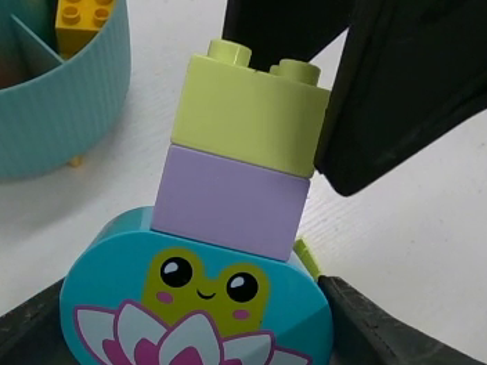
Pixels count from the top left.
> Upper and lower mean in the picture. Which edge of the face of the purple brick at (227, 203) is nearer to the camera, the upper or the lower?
Upper
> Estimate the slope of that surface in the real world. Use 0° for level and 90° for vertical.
37°
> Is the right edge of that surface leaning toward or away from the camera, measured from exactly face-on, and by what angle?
3° away
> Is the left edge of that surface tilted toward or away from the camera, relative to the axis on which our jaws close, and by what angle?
3° toward
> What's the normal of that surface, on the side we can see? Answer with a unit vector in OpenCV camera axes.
(0.08, 0.12, -0.99)
